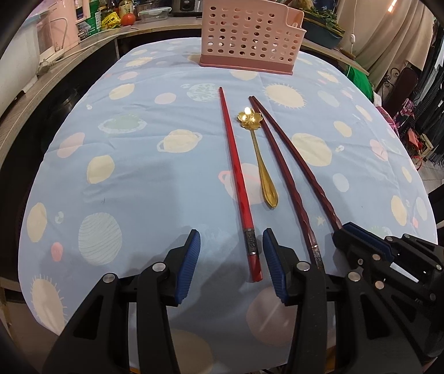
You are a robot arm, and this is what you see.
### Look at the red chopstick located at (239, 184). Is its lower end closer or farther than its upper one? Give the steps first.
Ends: lower (257, 281); upper (220, 87)
Axis, upper to lower (right, down, forward): (0.12, 0.87, -0.47)
Result: Closer.

